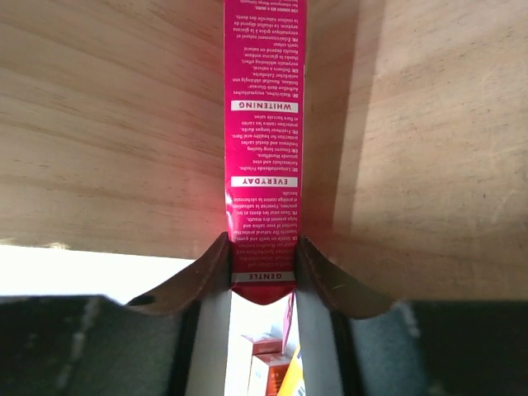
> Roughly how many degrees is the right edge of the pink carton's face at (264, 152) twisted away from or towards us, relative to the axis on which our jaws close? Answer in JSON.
{"direction": "away", "degrees": 8}
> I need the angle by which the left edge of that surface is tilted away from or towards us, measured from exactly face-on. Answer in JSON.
{"direction": "towards", "degrees": 7}
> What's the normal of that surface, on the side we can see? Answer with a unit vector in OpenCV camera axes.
(0.12, 0.09, -0.99)
